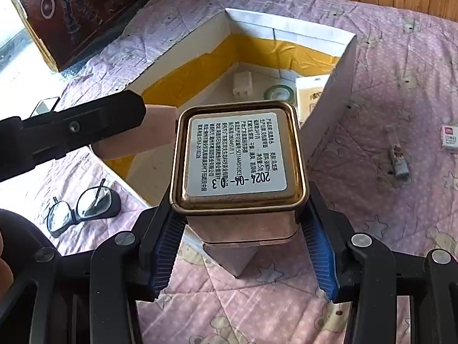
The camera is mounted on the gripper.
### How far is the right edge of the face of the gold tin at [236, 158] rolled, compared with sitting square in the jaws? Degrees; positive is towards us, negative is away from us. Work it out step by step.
Normal (right, down, forward): (-0.14, -0.43, -0.89)
Line between the fingertips: (1.00, 0.01, -0.05)
Result: 6

